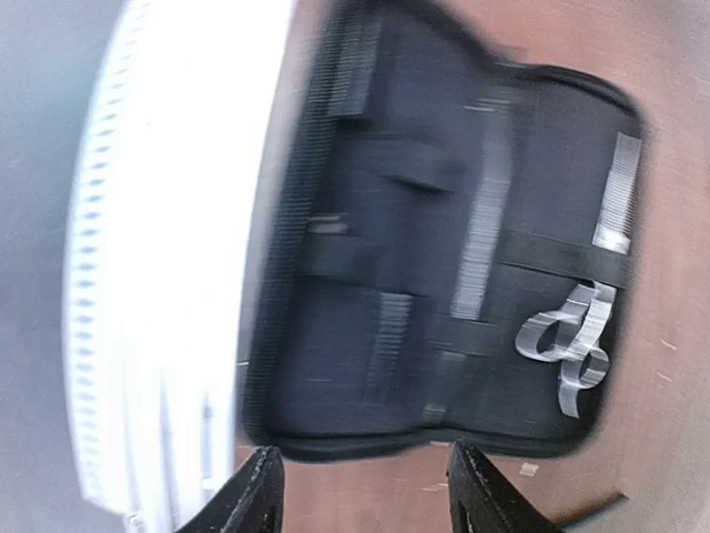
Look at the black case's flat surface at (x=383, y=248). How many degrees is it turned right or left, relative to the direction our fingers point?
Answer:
Right by 31°.
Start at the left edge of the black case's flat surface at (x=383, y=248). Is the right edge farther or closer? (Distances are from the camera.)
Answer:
Farther.
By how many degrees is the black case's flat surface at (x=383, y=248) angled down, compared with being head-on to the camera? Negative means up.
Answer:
5
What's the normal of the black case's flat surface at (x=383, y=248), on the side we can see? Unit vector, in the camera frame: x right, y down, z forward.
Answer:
(0.48, 0.12, -0.87)
